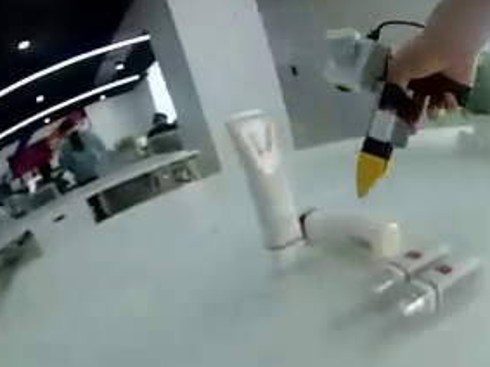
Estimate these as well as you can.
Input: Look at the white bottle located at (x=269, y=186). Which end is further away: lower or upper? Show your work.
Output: Ends: lower (x=290, y=262); upper (x=246, y=112)
Axis, upper to lower (right, down, forward): x=0.29, y=0.94, z=0.18
Result: the lower end
